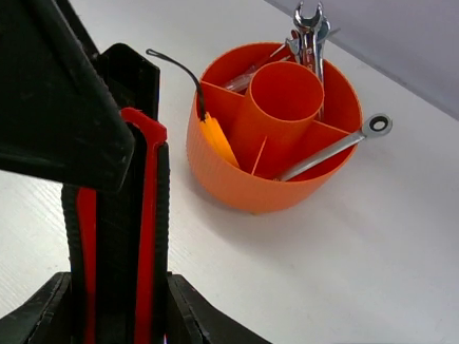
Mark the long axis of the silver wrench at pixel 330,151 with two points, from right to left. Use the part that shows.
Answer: 390,118 and 277,181
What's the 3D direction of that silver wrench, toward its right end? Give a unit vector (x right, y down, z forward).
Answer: x=0.84, y=-0.50, z=-0.22
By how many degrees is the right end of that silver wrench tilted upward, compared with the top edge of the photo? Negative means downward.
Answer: 29
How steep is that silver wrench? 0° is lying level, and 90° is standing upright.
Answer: 37°
